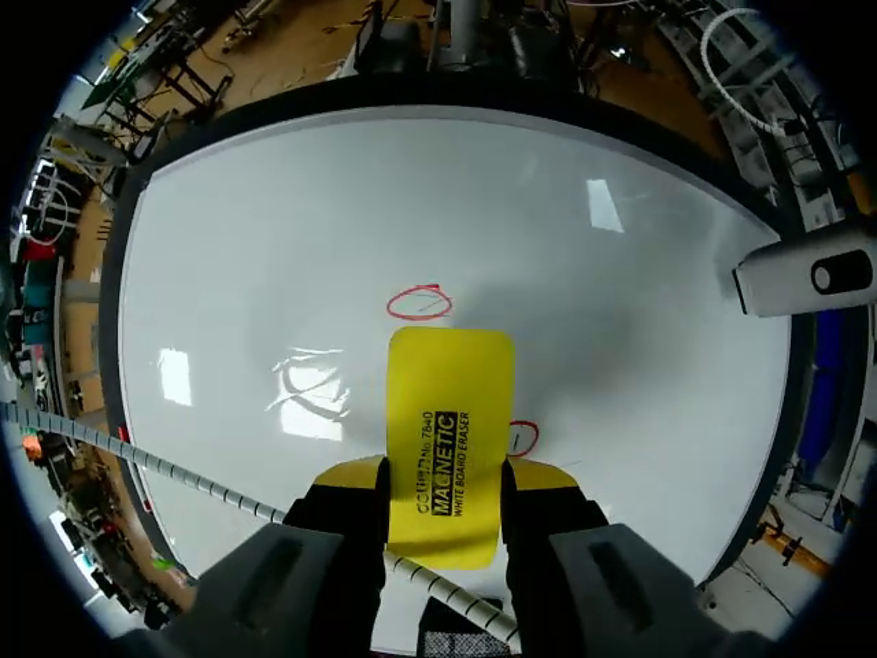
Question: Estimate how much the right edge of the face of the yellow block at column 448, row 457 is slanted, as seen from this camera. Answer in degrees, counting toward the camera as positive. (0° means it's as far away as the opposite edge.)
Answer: -2

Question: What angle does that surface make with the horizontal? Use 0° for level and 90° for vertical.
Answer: 9 degrees

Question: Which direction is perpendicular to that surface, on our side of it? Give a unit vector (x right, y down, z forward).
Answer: (-0.01, -0.14, -0.99)

